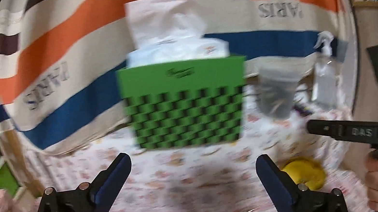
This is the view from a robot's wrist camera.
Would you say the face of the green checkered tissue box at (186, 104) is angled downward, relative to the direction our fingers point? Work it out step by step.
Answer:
Normal (right, down, forward): x=0.04, y=0.40, z=-0.91
Fingers: x=0.01, y=-0.23, z=0.97
Result: yes
